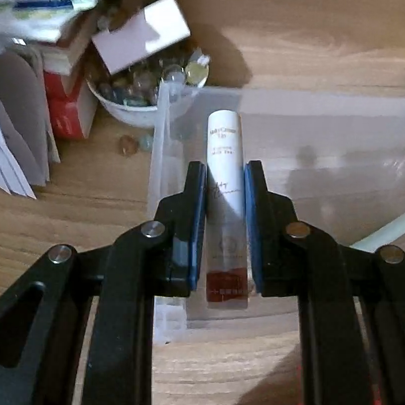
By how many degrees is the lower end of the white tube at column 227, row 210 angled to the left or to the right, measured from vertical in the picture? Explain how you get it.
Ends: lower column 228, row 308; upper column 226, row 110
Result: right by 1 deg

